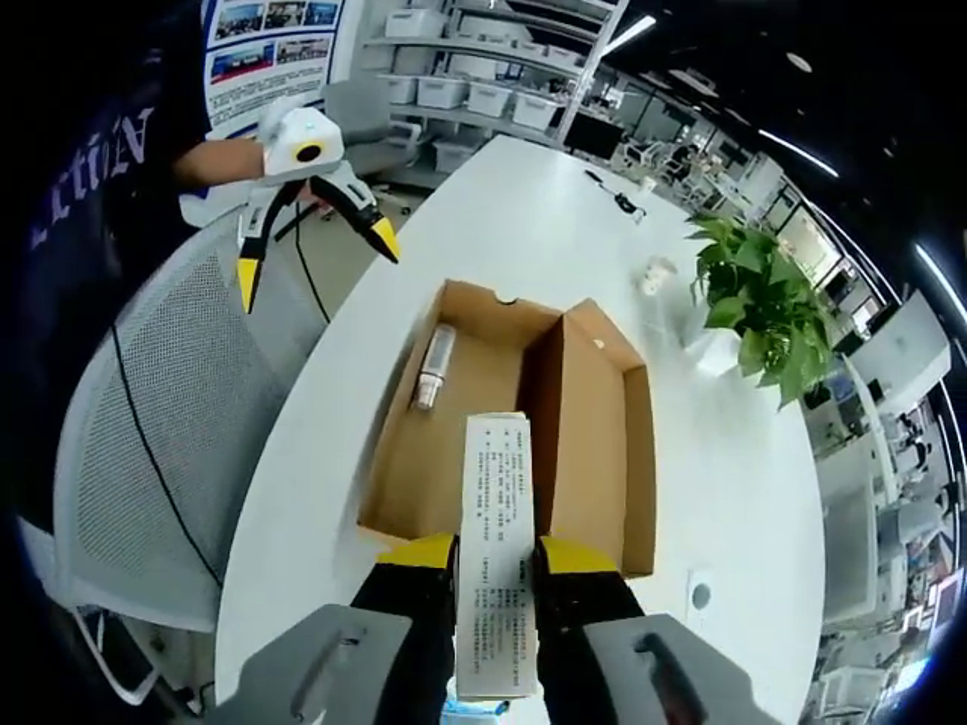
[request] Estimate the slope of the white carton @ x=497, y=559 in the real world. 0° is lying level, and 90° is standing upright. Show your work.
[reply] Ends: upper x=497, y=414; lower x=497, y=699
Axis, lower to upper (right, down, forward): (0.02, -0.80, 0.61)
Up: (0.22, -0.57, -0.79)
Result: 1 degree.
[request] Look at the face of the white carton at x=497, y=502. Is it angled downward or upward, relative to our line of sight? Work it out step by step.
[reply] Normal (right, down, forward): (0.05, -0.66, -0.75)
Result: Up.
